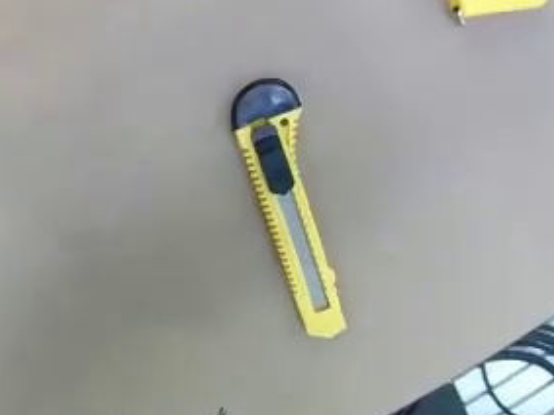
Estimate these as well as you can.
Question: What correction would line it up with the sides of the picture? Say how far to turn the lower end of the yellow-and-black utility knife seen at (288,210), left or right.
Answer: turn it 17 degrees left

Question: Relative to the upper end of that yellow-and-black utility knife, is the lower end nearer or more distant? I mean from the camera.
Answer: more distant

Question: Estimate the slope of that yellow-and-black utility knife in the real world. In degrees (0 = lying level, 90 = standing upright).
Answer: 3 degrees

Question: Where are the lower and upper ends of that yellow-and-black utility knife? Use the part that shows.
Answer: (325,338) and (248,83)

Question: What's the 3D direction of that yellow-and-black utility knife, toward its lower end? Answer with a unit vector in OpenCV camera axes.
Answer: [0.28, 0.91, 0.30]

